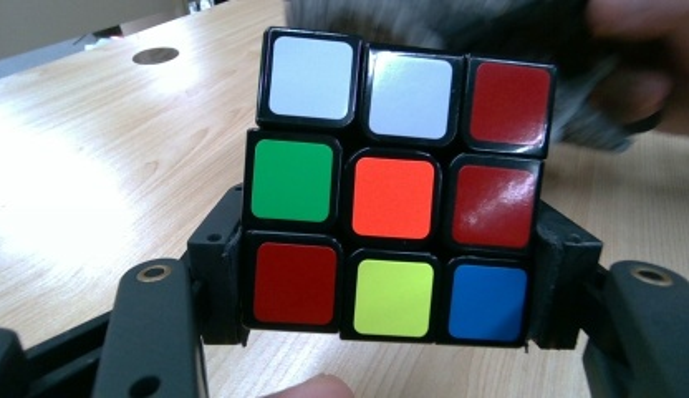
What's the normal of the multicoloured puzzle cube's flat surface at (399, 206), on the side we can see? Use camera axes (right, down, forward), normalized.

[0.03, 0.08, -1.00]

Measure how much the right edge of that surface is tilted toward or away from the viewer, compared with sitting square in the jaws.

1 deg away from the viewer

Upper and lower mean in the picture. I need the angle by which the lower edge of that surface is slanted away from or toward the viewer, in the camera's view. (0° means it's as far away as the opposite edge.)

6 deg away from the viewer

